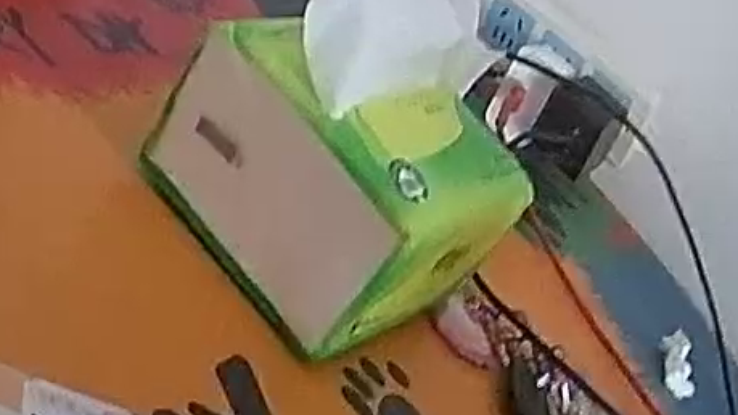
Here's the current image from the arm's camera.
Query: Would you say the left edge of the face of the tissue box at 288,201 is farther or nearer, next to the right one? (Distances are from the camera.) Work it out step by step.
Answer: Normal (right, down, forward): (-0.44, 0.12, -0.89)
Result: farther
